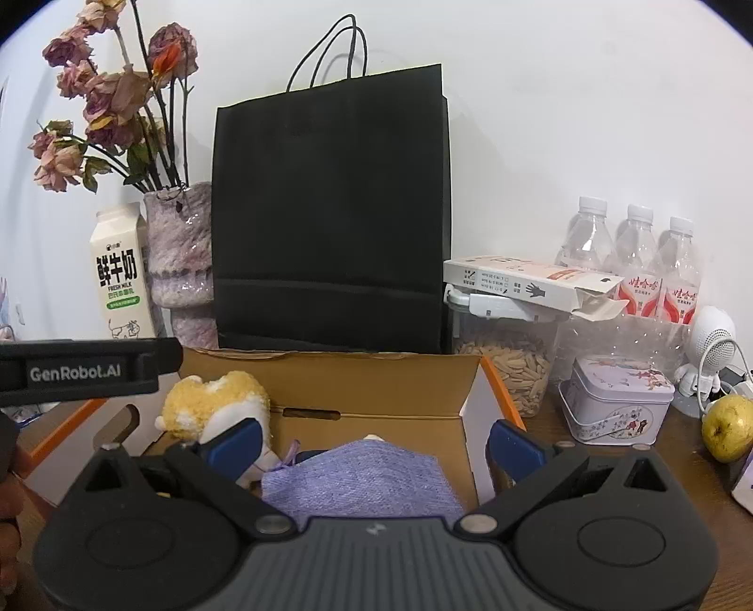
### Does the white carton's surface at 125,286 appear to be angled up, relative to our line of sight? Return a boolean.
False

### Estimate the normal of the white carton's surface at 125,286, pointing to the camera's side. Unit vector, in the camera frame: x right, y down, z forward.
(0.38, 0.25, -0.89)

